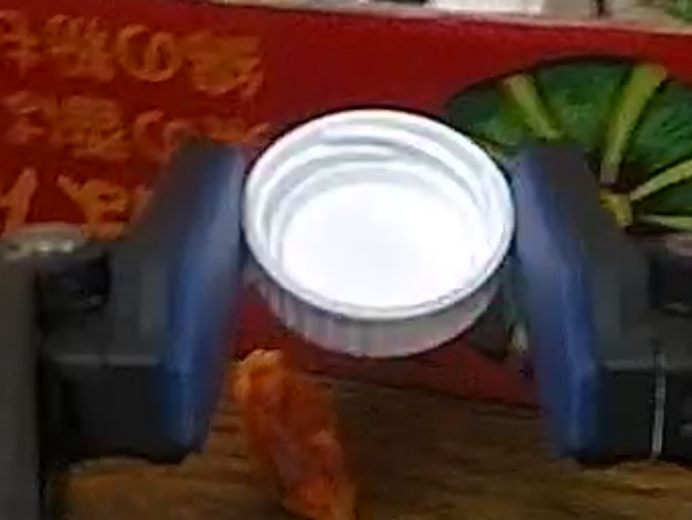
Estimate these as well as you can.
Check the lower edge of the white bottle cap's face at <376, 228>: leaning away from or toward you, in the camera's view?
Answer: Toward
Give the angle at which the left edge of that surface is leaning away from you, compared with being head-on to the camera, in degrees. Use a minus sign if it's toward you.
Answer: -2
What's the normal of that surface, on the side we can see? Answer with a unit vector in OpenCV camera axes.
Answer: (0.01, -0.35, -0.93)
